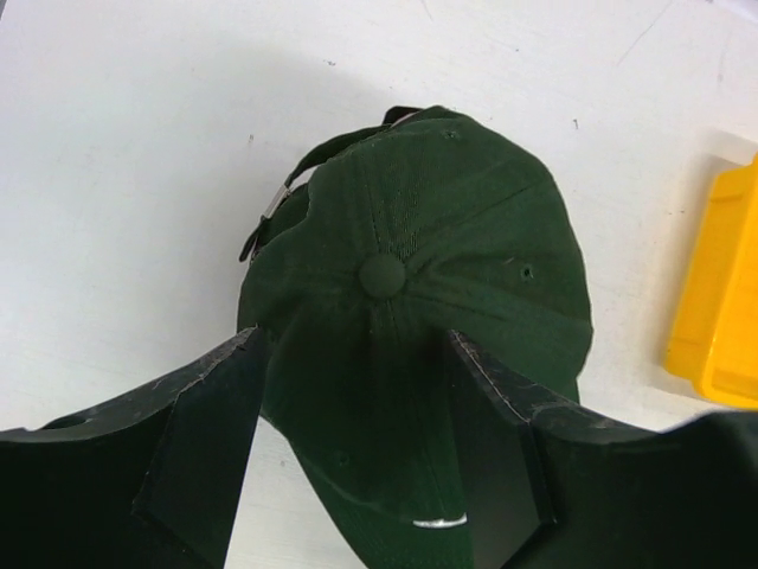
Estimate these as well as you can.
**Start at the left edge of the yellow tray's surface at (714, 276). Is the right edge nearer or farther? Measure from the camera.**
nearer

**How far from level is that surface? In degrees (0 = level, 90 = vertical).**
84 degrees

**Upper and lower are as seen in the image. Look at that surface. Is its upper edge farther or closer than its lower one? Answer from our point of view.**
farther

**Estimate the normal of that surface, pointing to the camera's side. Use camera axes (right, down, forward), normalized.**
[-0.96, -0.26, -0.08]

